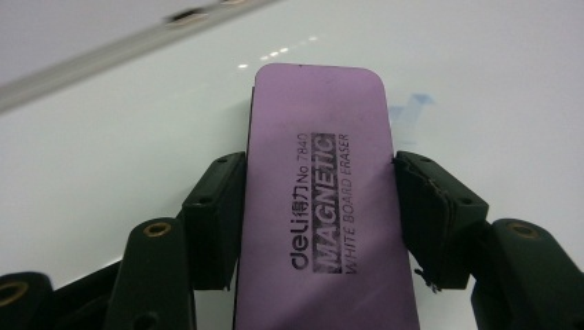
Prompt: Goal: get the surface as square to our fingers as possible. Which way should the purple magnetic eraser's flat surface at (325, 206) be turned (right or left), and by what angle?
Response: turn it left by 5°

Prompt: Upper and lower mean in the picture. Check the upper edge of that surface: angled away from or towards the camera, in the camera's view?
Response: away from the camera

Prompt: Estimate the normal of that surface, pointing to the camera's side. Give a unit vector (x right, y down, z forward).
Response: (0.07, -0.42, -0.91)

